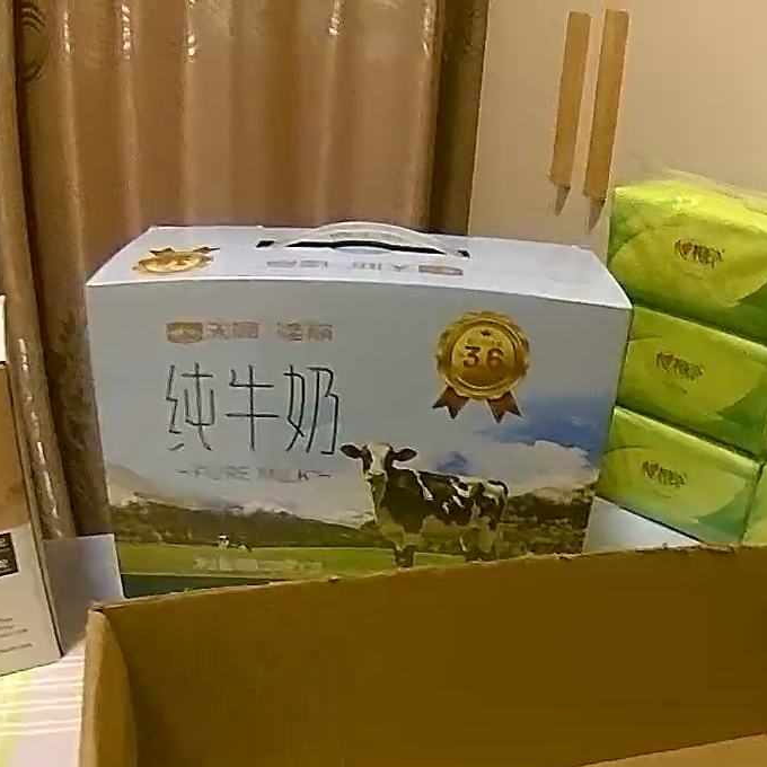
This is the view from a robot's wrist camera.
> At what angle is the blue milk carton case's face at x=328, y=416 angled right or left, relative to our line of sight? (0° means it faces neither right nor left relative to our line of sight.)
Left by 5 deg.
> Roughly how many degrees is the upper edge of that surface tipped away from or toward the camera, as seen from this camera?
Toward by 23 deg.
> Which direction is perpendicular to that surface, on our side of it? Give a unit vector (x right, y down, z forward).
[-0.02, 0.35, -0.94]
